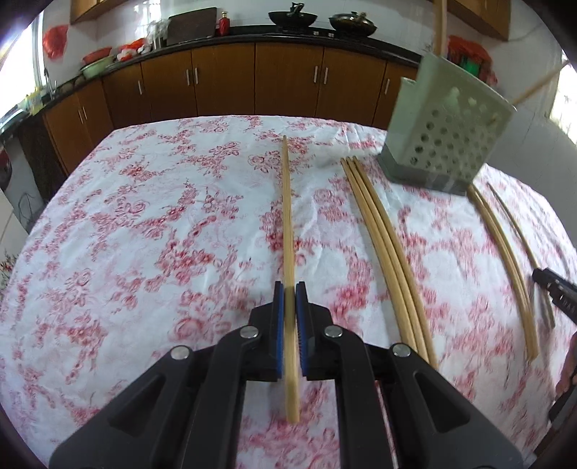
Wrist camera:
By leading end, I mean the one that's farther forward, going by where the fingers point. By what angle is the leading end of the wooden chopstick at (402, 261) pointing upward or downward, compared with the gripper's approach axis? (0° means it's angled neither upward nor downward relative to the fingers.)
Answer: upward by 36°
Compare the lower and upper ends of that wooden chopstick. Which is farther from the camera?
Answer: the upper end
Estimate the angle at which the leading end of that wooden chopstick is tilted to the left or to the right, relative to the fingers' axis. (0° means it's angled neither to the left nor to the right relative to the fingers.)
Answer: to the left by 5°
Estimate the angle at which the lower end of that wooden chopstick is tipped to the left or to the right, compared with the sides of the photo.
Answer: to the right by 21°
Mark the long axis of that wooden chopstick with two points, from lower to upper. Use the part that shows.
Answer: (434, 370) and (353, 157)
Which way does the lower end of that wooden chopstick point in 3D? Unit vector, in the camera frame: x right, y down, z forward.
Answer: (0.08, 0.78, -0.62)
